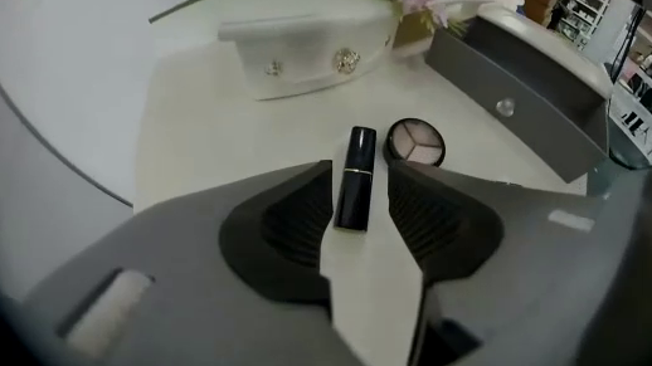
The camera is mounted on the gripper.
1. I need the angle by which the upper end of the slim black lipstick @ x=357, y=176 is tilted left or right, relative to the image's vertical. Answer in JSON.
{"direction": "right", "degrees": 8}
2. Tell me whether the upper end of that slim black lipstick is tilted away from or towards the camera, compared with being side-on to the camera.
away
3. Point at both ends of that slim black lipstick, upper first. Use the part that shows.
x=364, y=127 and x=350, y=229
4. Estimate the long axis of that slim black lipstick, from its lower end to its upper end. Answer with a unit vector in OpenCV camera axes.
[0.19, -0.98, 0.09]
